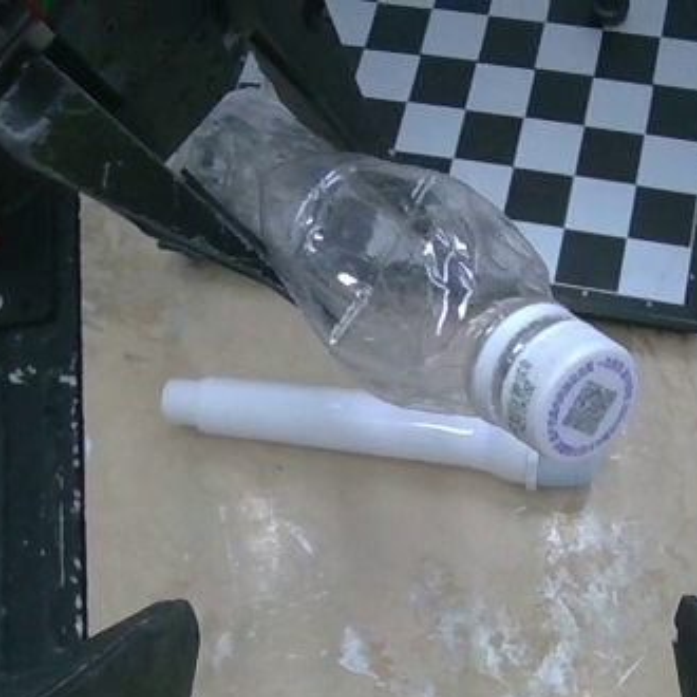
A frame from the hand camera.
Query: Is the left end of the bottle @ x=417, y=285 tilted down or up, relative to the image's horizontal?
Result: Up.
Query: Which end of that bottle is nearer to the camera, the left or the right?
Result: Right.
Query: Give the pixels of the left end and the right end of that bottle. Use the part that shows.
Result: x=197, y=121 and x=615, y=435
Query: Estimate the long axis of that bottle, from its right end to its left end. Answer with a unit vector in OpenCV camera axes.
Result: (-0.55, -0.48, 0.68)
